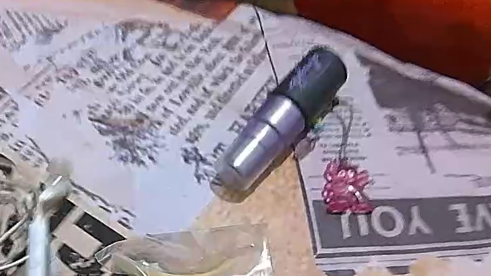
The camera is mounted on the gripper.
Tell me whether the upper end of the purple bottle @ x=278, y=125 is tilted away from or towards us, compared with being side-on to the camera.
away
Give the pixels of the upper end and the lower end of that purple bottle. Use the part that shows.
x=337, y=54 and x=218, y=195
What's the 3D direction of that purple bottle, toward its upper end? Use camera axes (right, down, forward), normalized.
x=0.61, y=-0.70, z=0.38
